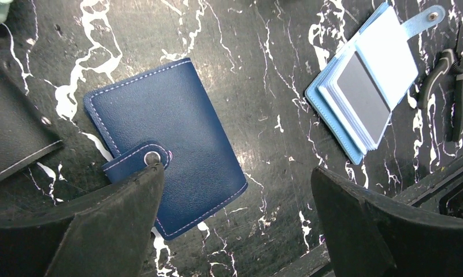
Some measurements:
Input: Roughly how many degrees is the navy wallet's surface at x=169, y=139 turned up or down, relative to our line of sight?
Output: 1 deg up.
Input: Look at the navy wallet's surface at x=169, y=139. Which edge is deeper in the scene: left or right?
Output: The right edge.
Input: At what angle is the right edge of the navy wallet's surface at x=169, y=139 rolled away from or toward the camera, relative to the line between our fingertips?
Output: 31 deg away from the camera.
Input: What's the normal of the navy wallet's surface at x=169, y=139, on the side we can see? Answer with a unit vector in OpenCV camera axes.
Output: (0.48, -0.03, -0.88)
